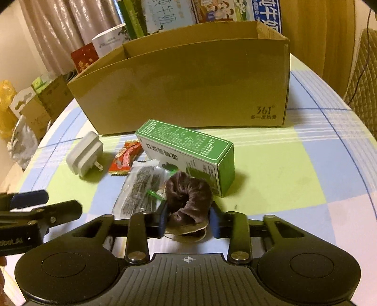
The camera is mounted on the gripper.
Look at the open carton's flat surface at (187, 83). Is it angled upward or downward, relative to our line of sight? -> down
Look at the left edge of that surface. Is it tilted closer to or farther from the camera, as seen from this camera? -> farther
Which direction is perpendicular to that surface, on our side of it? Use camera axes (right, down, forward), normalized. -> x=-0.17, y=0.76, z=-0.62
